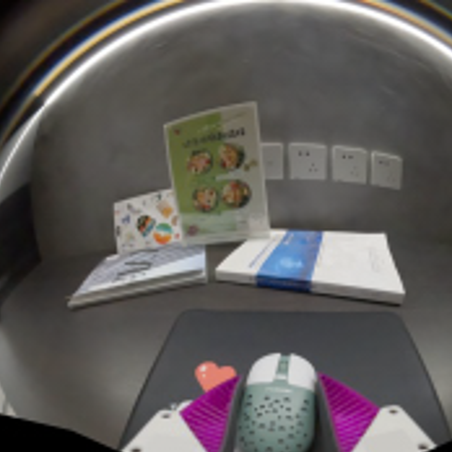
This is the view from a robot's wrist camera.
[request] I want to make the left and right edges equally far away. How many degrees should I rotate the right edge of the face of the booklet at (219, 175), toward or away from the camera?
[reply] turn it away from the camera by 17 deg
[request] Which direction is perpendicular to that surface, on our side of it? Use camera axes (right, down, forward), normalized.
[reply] [-0.25, 0.28, -0.93]
